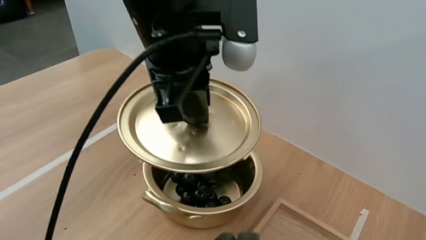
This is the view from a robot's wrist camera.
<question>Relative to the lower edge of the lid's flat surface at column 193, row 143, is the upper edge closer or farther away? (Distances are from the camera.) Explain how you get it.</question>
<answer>Normal (right, down, forward): (0.10, -0.71, -0.70)
Result: Farther away.</answer>
